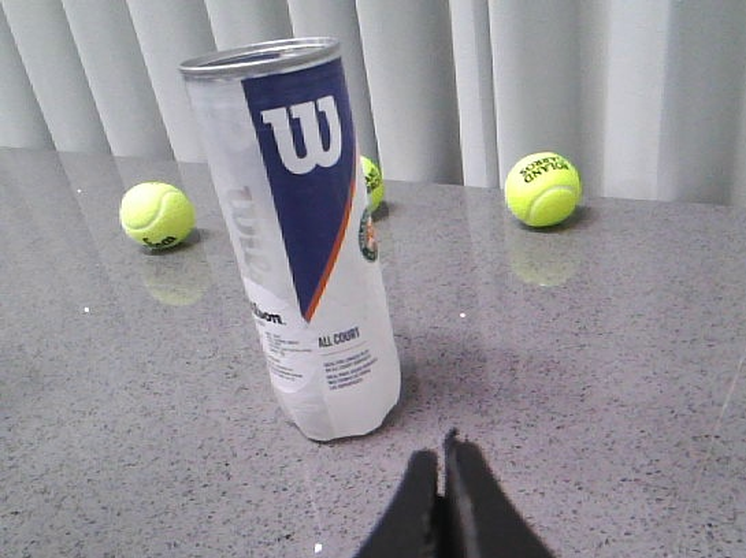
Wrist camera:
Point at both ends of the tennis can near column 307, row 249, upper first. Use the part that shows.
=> column 261, row 43 and column 349, row 438
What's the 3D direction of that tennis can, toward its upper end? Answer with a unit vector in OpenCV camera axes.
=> [-0.14, -0.87, -0.47]
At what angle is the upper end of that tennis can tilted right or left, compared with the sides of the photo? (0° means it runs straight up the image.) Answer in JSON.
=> {"direction": "left", "degrees": 13}
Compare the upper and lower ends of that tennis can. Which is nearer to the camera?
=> Upper.
